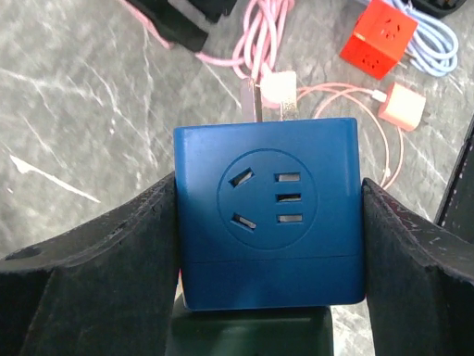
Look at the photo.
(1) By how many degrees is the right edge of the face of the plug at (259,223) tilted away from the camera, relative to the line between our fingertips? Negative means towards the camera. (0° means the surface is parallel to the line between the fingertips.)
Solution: -1
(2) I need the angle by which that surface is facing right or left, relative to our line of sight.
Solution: 5° left
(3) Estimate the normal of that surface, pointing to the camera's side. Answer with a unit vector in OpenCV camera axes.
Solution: x=-0.15, y=0.00, z=-0.99
